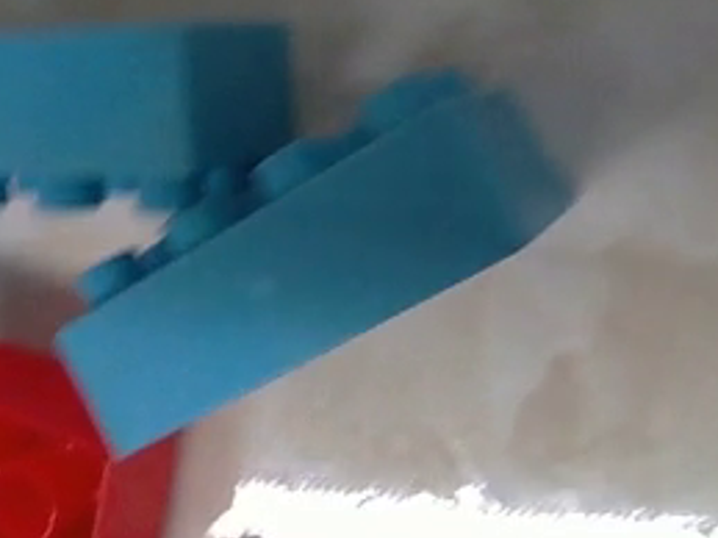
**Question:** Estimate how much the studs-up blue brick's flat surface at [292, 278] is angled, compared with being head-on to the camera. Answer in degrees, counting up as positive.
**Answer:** -14

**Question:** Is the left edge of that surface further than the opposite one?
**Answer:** Yes.

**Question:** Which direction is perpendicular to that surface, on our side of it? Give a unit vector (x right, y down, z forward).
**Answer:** [-0.35, 0.21, -0.91]

